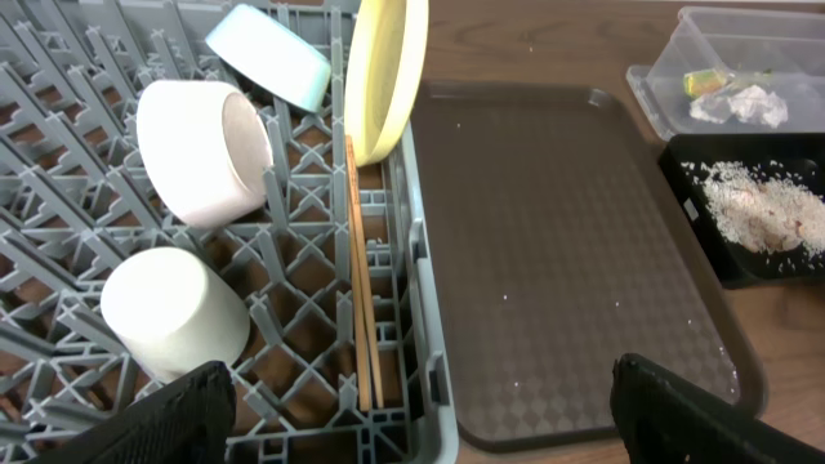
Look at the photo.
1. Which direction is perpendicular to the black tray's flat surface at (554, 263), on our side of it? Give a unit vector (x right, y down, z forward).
x=0.12, y=-0.51, z=-0.85
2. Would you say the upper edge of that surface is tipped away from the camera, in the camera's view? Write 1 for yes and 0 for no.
1
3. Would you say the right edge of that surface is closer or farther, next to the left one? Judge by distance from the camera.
farther
